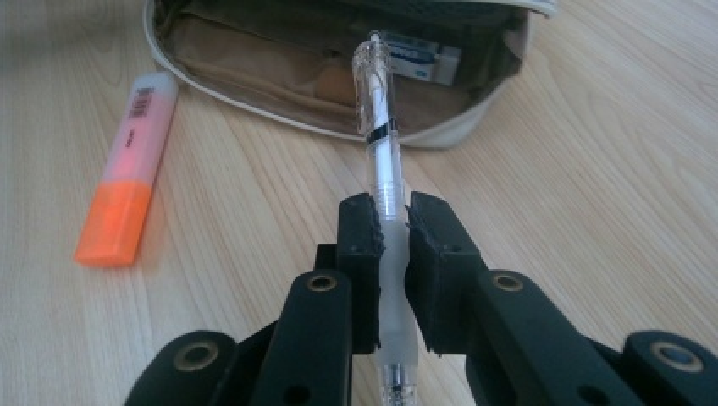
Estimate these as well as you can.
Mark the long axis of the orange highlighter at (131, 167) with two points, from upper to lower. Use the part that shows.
(161, 70) and (101, 267)
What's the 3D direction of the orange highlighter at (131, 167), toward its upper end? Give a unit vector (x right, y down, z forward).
[-0.07, -0.86, 0.51]
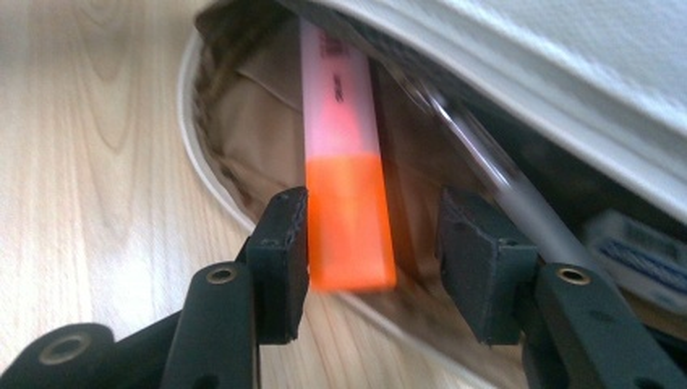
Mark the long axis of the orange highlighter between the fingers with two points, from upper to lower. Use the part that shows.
(326, 18) and (357, 291)
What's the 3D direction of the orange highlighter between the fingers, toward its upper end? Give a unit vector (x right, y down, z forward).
[-0.10, -0.93, 0.36]
